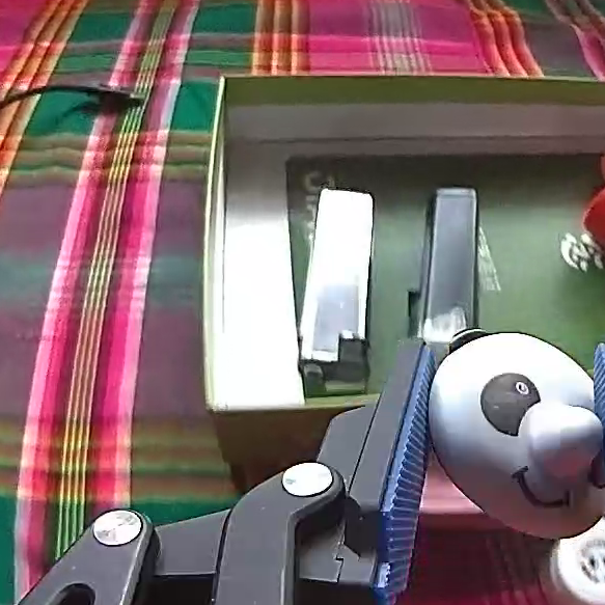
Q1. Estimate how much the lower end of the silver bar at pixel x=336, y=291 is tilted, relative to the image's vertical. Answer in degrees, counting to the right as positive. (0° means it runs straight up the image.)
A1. -3

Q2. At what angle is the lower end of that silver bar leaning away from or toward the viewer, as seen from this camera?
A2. toward by 39 deg

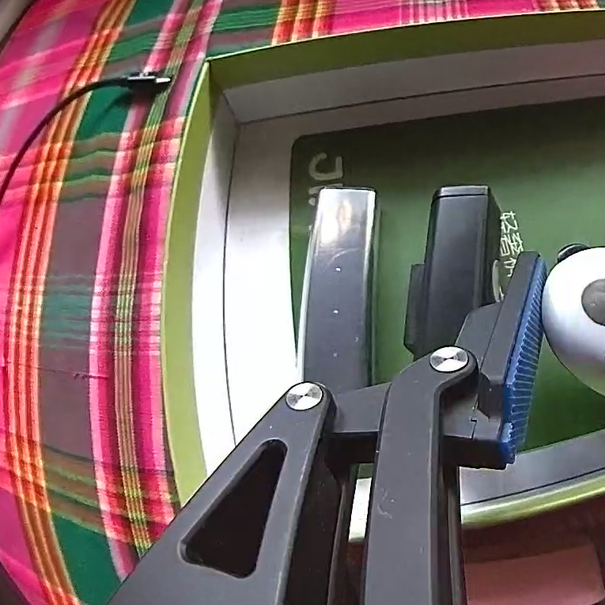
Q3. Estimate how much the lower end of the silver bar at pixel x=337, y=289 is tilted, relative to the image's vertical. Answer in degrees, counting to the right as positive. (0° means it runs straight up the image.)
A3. -3

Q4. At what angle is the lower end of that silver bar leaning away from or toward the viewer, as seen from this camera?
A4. toward by 21 deg

